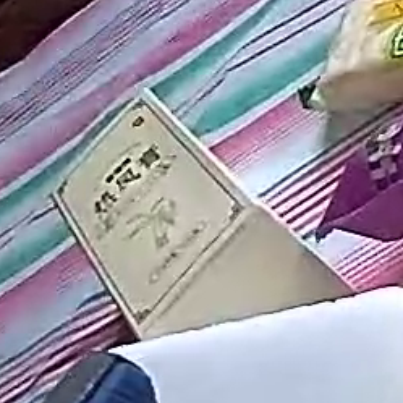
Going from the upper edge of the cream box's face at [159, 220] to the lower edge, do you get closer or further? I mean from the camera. Closer
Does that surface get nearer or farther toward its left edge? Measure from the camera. Farther
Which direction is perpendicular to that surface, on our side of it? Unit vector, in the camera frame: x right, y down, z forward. x=-0.62, y=-0.54, z=-0.57
